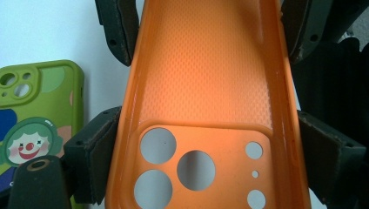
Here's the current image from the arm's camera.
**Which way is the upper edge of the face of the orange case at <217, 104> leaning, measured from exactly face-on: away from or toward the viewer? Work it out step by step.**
Normal (right, down, forward): [-0.02, -0.34, -0.94]
Result: away

